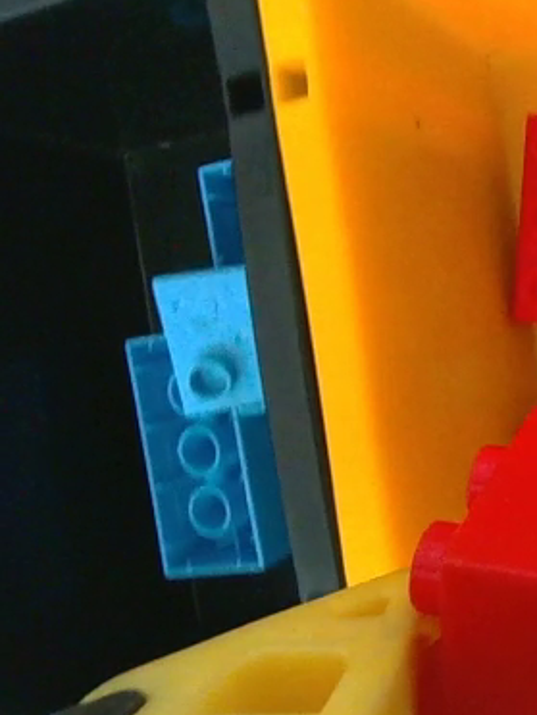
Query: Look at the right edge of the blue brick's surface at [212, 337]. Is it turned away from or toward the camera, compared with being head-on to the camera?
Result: Toward.
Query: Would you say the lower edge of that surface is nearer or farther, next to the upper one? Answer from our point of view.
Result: Farther.
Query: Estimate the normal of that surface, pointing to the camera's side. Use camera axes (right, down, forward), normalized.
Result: x=-0.31, y=0.18, z=-0.93
